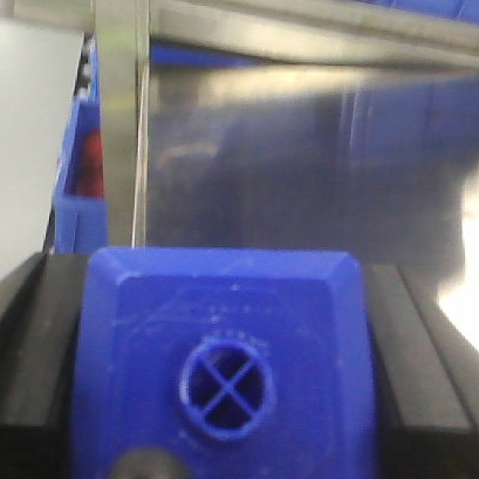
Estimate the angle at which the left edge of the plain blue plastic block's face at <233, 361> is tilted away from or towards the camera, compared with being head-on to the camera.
6° towards.

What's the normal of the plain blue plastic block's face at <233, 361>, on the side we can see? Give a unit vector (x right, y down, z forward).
x=0.11, y=-0.25, z=-0.96

